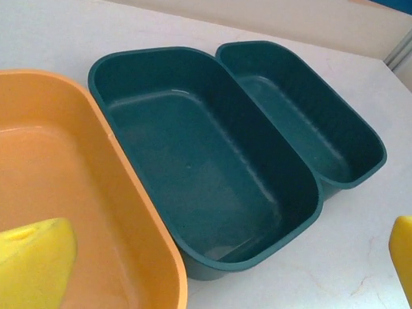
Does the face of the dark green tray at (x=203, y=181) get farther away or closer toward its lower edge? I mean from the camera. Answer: Closer
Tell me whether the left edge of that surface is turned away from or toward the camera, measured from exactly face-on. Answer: Toward the camera
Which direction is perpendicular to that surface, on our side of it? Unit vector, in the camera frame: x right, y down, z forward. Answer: (0.32, -0.58, -0.75)
